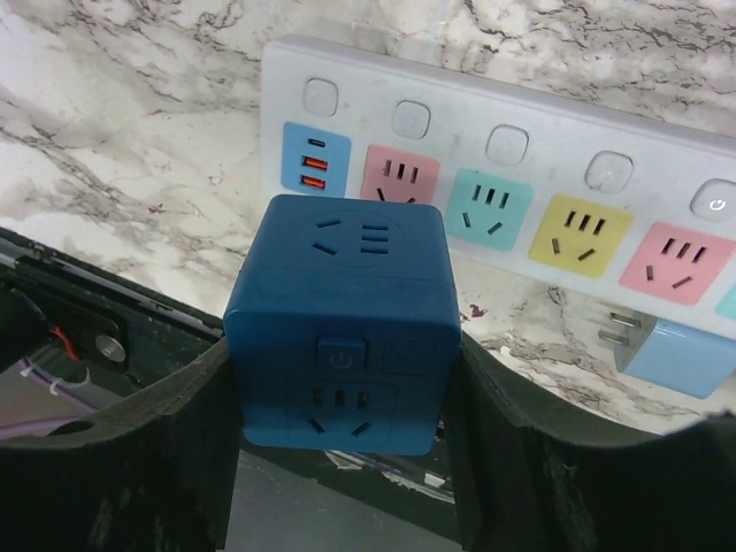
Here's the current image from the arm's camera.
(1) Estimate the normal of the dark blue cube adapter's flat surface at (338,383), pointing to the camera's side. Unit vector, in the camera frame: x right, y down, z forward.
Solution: x=-0.03, y=0.55, z=-0.84
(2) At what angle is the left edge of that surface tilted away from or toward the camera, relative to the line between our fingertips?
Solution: 1° away from the camera
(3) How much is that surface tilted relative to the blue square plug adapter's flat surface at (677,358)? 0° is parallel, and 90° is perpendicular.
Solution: 17°
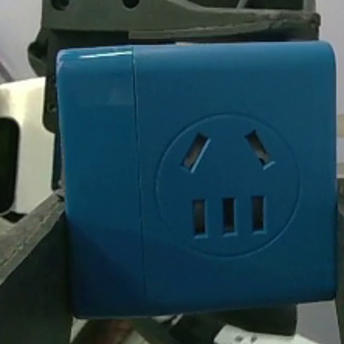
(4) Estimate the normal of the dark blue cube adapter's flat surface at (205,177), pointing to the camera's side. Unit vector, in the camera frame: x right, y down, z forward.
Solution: x=0.00, y=0.13, z=-0.99
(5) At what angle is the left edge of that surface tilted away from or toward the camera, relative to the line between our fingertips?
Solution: 7° toward the camera
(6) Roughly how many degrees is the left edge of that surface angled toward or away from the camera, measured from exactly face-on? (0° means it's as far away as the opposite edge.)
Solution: 3° toward the camera
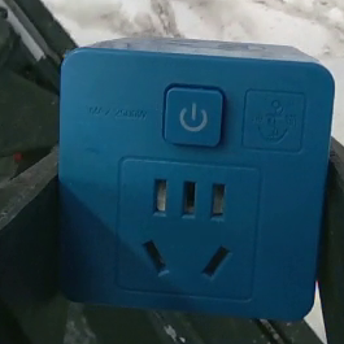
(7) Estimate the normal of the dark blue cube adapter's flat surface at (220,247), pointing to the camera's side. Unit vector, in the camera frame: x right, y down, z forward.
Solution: x=-0.13, y=0.25, z=-0.96
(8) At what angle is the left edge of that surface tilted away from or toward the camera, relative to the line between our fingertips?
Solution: 1° away from the camera
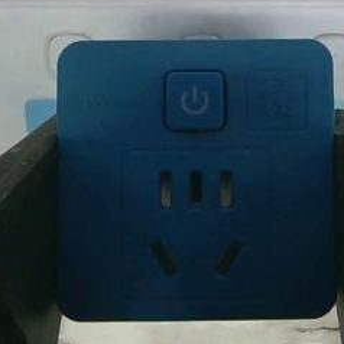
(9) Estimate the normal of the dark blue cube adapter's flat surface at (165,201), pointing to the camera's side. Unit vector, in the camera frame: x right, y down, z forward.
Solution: x=-0.05, y=0.14, z=-0.99
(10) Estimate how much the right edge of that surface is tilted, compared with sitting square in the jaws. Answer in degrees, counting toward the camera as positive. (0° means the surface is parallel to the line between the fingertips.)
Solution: -4
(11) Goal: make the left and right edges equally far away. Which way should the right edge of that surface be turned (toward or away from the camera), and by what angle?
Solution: Turn it 3° away from the camera
